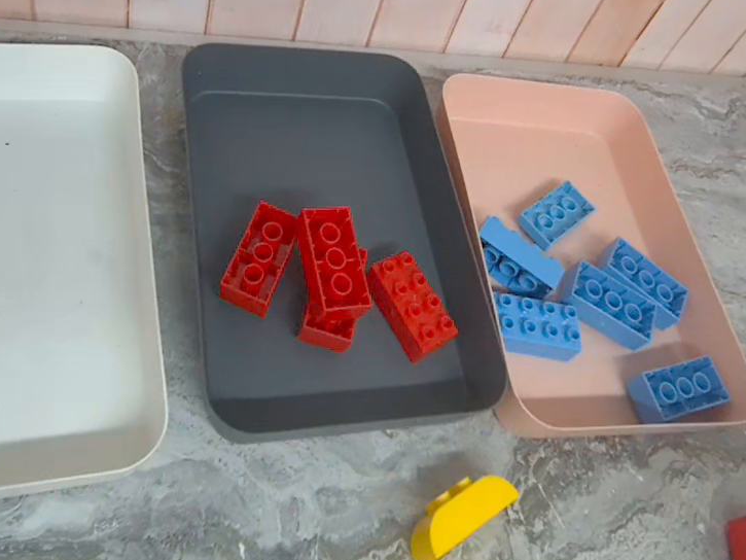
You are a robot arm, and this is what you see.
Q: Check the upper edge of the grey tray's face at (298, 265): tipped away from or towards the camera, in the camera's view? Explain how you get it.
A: Normal (right, down, forward): x=0.30, y=-0.47, z=-0.83
Result: away from the camera
